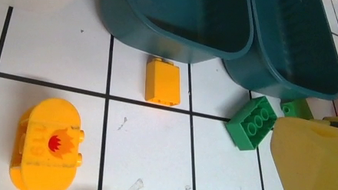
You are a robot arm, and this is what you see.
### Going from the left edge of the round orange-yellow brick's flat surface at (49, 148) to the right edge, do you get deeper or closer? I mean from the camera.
deeper

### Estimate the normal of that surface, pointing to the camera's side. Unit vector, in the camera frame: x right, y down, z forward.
x=0.61, y=-0.17, z=-0.77

